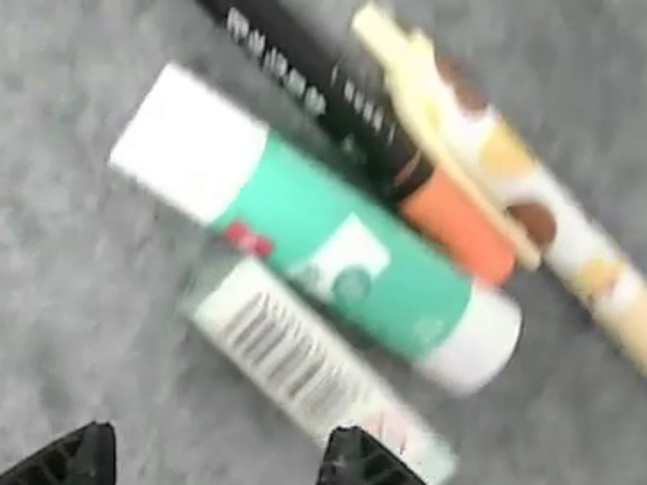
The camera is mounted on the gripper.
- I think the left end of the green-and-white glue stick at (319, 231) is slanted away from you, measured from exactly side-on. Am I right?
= No
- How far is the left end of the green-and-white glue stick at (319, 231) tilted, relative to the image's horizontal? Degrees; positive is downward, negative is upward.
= -36
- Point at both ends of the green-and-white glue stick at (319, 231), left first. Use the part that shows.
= (141, 103) and (505, 363)
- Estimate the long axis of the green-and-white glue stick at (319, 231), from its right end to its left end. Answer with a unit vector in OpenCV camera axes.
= [-0.77, -0.56, -0.31]
